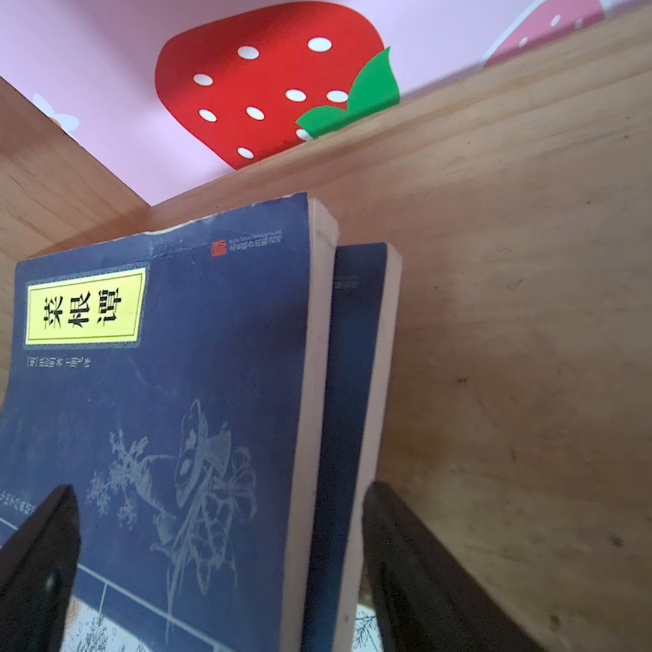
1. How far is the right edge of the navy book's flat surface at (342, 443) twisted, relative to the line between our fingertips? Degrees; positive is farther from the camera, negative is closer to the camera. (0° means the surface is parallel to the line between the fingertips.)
-28
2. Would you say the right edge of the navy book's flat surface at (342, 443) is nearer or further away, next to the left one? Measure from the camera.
Nearer.
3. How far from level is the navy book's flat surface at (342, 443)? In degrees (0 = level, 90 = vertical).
15 deg.
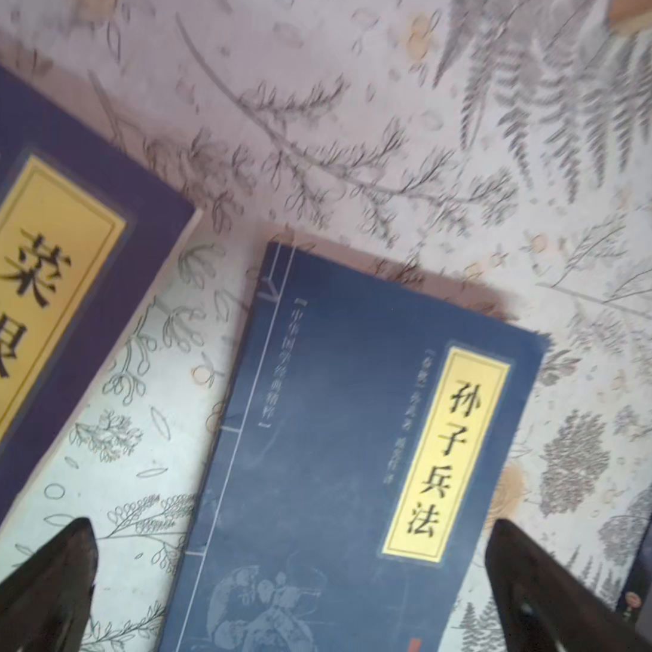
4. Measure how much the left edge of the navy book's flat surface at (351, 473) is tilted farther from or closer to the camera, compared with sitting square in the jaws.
15 deg closer to the camera.
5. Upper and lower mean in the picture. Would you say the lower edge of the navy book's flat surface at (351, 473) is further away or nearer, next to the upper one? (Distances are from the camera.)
Further away.
